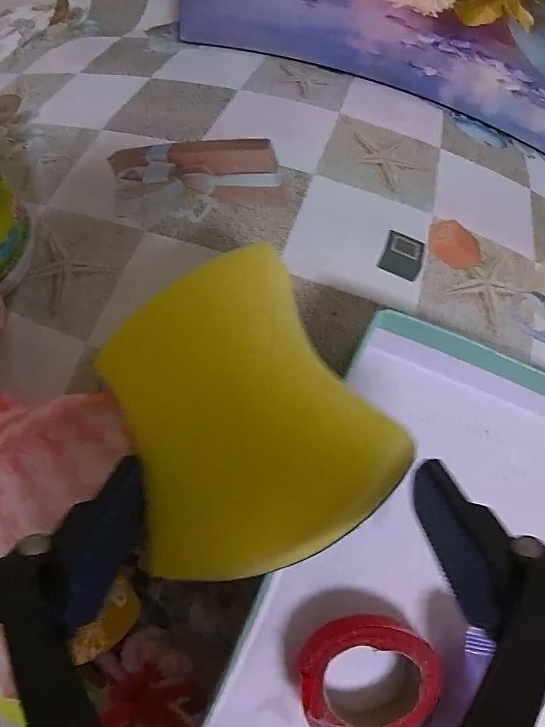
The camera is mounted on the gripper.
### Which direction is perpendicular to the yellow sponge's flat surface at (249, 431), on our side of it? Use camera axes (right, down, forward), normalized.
x=-0.23, y=-0.33, z=-0.92

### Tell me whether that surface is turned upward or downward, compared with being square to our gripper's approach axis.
Up

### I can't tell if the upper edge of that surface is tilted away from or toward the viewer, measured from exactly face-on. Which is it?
Away

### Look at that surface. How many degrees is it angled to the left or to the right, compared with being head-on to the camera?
Left by 17 degrees

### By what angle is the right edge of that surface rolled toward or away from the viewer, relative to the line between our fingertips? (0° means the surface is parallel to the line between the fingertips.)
Toward by 13 degrees

